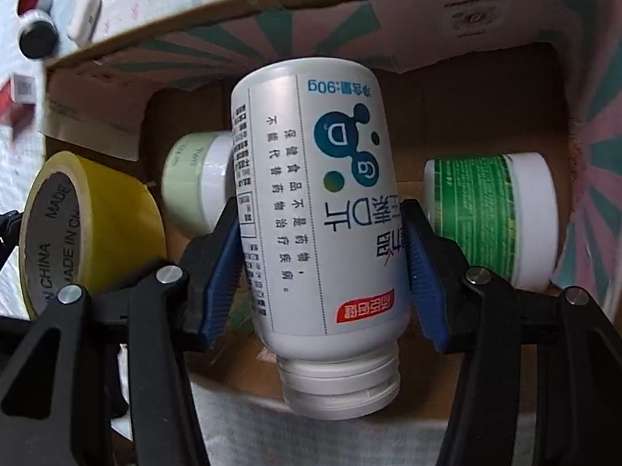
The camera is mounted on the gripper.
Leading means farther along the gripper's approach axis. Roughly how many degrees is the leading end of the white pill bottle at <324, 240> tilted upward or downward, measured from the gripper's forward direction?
65° up
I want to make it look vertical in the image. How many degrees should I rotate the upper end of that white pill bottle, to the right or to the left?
Turn it 7° right
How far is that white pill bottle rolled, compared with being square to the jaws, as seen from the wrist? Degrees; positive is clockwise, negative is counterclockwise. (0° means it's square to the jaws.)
-7
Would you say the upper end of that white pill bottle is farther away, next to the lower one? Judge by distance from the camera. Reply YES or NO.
NO
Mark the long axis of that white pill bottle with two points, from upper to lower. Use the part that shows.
<304, 58> and <345, 418>
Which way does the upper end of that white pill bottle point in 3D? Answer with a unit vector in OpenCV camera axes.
x=-0.11, y=-0.98, z=-0.14
